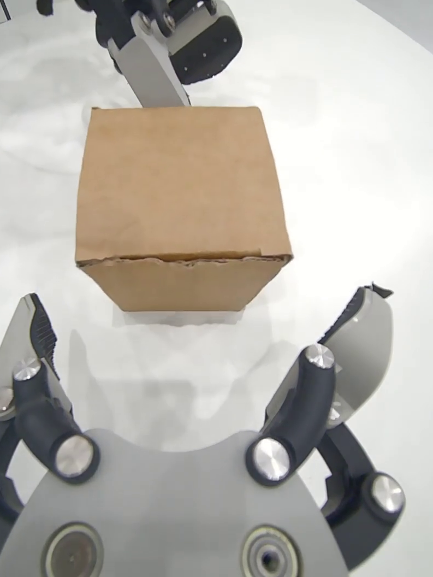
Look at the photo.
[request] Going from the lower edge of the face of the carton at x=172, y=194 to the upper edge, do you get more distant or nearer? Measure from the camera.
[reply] more distant
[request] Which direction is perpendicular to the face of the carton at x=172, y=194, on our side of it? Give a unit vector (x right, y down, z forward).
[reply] x=0.11, y=-0.35, z=-0.93
